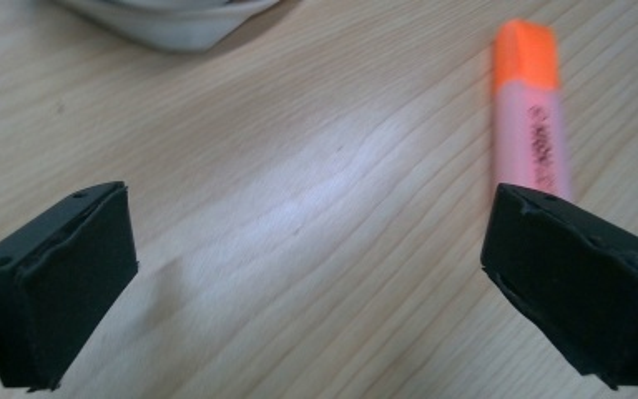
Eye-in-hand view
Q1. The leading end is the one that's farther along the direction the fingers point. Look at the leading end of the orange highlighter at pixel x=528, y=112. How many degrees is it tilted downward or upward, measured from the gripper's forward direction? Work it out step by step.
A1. Ends: upper x=525, y=16; lower x=530, y=202
Axis, lower to upper (right, down, forward): x=0.24, y=-0.86, z=0.46
Fingers: x=-0.09, y=-0.30, z=0.95
Result: 45 deg up

